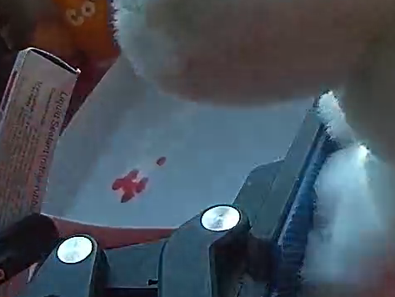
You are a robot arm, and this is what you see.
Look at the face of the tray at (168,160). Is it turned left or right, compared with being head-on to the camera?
left
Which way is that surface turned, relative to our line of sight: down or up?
up
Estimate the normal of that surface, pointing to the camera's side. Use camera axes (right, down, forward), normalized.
x=-0.45, y=-0.68, z=-0.58
